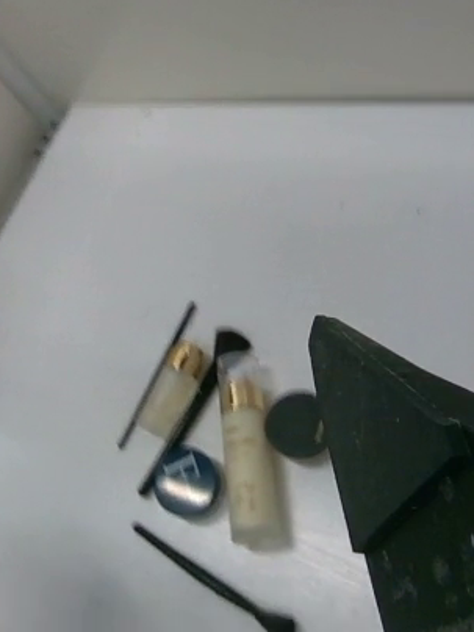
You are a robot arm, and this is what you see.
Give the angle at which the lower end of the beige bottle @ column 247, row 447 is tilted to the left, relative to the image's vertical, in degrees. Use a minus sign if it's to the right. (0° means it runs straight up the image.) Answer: -6
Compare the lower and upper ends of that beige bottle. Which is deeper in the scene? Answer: the upper end
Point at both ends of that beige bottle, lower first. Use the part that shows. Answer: column 258, row 549 and column 237, row 353
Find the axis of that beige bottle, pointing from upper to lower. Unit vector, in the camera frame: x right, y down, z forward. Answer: x=0.09, y=0.86, z=-0.50
